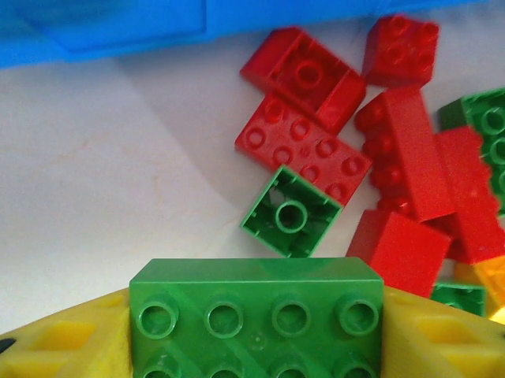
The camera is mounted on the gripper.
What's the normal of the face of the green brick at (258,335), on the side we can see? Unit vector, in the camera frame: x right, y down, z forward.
(0.02, 0.06, -1.00)
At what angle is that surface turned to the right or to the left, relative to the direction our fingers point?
right by 2°
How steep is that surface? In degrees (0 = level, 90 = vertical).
7°
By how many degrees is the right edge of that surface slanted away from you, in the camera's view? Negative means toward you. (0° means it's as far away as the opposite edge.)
2
